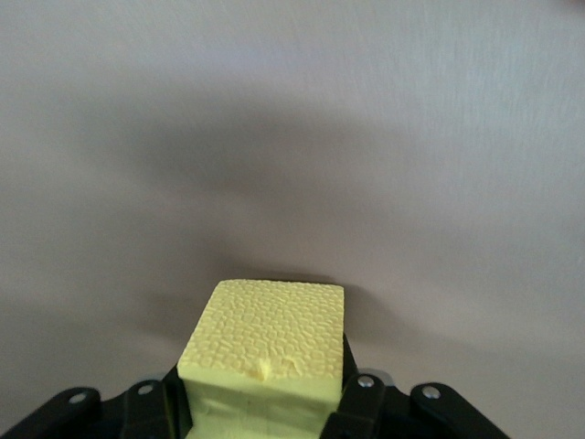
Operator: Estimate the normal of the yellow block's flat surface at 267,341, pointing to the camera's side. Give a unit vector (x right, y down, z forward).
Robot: (-0.01, -0.94, -0.33)
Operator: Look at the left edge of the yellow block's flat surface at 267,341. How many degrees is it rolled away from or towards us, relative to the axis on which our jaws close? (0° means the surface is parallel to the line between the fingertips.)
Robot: 0°
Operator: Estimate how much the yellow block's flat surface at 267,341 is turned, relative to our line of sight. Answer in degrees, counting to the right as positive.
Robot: -4
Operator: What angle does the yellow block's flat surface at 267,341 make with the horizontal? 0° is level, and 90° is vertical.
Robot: 88°
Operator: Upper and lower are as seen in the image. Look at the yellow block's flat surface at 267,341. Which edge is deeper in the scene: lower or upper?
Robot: The upper edge
